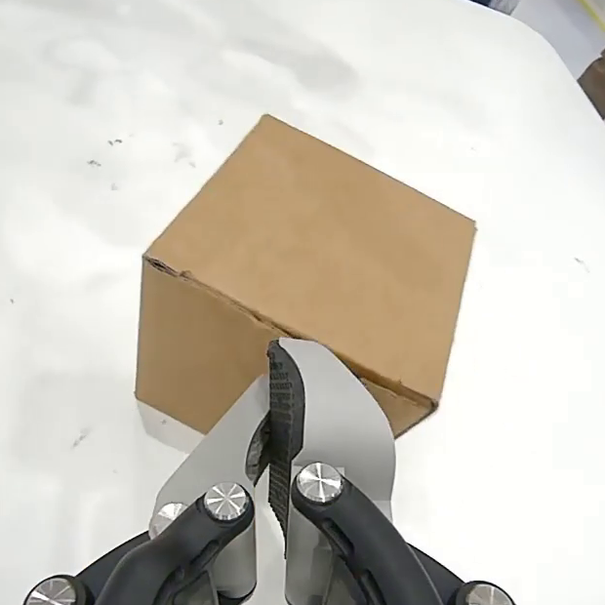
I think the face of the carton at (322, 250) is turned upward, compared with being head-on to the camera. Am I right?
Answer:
yes
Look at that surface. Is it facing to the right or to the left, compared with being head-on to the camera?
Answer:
right
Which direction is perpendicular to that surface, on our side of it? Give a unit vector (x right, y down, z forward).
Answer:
(0.28, -0.55, -0.78)
